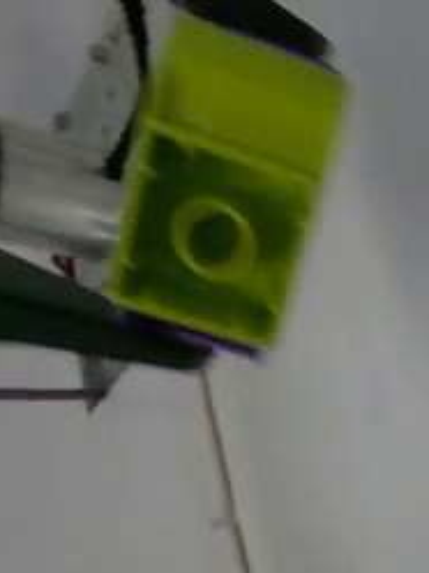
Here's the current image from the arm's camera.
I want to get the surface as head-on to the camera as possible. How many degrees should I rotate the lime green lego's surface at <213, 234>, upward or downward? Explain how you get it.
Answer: Normal (right, down, forward): (-0.10, 0.15, -0.98)
Result: turn it 6° up
